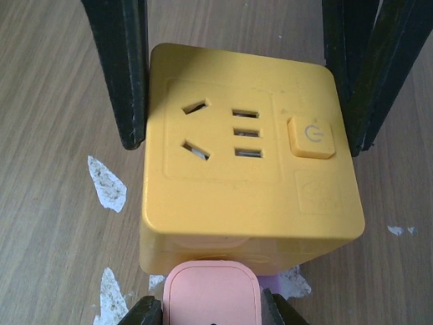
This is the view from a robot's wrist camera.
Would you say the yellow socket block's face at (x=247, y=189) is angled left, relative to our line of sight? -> no
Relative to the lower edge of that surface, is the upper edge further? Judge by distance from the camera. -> yes
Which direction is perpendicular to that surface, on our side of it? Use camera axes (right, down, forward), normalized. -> [0.20, -0.47, -0.86]
